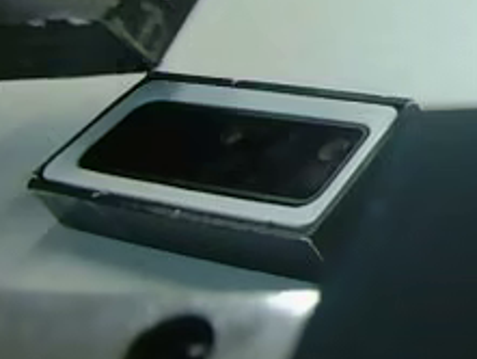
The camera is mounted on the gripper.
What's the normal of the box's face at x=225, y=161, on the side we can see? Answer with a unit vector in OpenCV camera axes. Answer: [-0.46, -0.66, -0.60]
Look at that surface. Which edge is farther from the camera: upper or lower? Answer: the upper edge
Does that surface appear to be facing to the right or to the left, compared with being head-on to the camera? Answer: left
